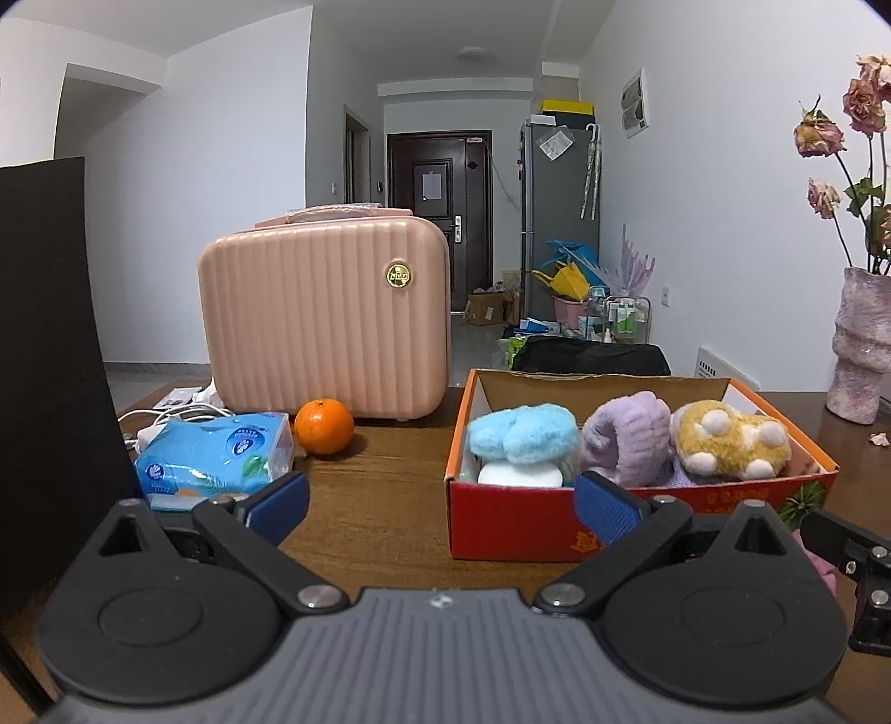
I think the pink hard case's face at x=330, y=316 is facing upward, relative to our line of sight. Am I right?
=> no
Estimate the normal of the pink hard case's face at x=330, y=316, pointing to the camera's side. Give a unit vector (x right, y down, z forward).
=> [-0.05, 0.30, -0.95]
